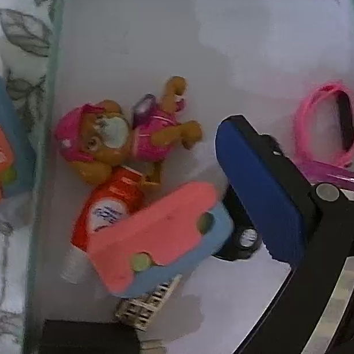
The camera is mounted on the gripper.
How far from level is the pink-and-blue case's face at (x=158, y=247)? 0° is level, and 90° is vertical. 9°
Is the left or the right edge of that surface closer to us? the left edge
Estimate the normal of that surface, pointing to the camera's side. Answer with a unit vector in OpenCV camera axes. [0.32, 0.02, -0.95]
